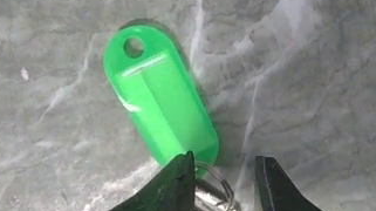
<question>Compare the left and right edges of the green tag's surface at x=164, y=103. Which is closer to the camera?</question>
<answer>Right</answer>
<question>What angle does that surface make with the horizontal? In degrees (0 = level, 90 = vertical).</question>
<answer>3°</answer>
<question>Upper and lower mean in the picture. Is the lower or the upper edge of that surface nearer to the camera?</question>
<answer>Upper</answer>
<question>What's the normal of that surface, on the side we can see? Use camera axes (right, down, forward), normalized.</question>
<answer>x=-0.17, y=0.27, z=-0.95</answer>
